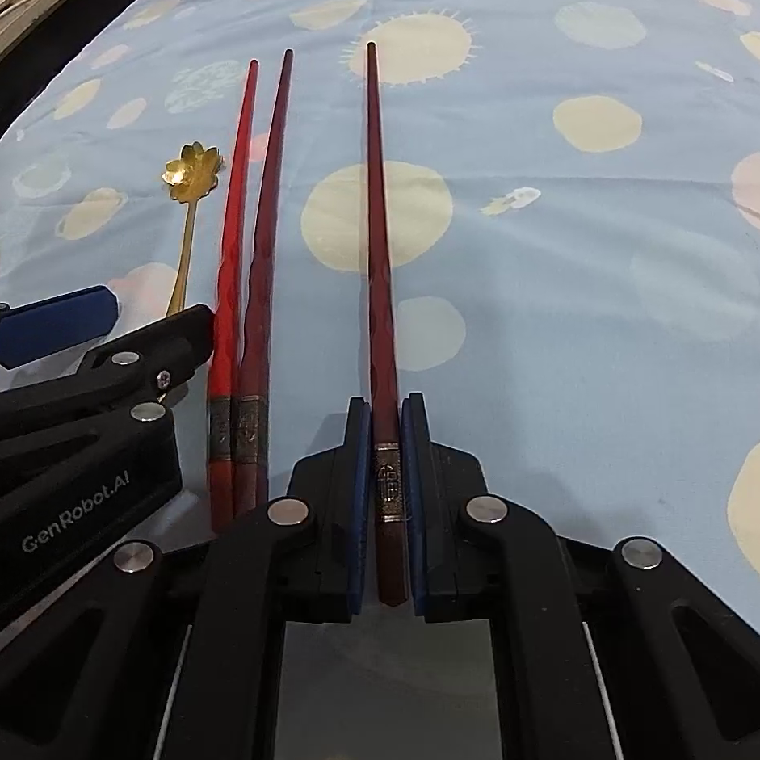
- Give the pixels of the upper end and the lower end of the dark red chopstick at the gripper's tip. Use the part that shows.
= [369, 42] and [394, 606]
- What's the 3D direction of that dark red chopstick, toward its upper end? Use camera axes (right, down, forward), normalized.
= x=-0.04, y=-0.90, z=0.43
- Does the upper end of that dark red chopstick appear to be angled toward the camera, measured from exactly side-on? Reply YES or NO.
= NO
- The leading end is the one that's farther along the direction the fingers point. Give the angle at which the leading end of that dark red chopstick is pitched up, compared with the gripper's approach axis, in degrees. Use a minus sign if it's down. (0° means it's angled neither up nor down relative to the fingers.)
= 40
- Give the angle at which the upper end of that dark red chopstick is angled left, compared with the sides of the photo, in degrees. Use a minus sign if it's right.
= 2
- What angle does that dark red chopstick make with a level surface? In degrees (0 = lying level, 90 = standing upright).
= 2 deg.
